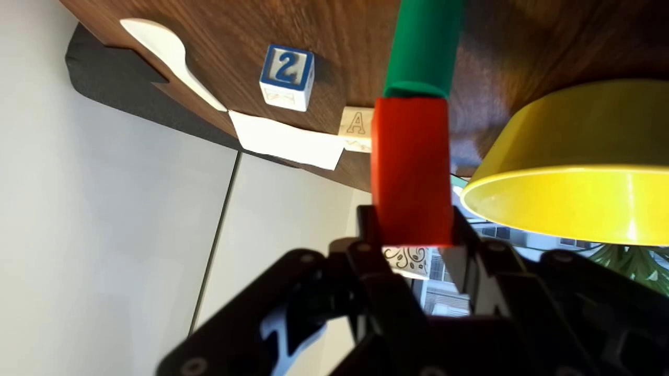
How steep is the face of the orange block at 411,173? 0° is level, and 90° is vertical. 88 deg
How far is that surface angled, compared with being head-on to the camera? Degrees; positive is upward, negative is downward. 13
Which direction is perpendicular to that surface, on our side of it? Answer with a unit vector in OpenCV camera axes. (0.05, -0.18, -0.98)
